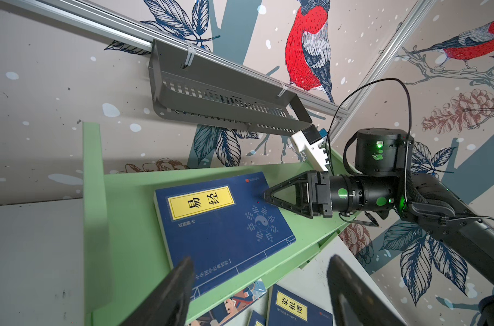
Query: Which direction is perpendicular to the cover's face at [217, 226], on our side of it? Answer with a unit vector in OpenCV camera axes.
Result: [0.41, -0.66, -0.63]
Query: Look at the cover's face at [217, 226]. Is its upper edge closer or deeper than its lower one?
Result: deeper
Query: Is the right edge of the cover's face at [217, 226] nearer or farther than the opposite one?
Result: farther
